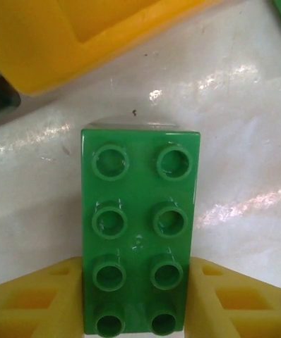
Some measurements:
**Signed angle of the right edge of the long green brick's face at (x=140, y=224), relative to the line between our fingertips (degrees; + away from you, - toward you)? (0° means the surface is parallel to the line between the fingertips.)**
5

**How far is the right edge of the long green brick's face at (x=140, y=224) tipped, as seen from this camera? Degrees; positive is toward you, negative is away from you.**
-7

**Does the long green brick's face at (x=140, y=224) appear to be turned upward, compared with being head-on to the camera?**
no

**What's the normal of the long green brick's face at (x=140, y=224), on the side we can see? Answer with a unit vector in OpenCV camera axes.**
x=0.11, y=0.20, z=-0.97

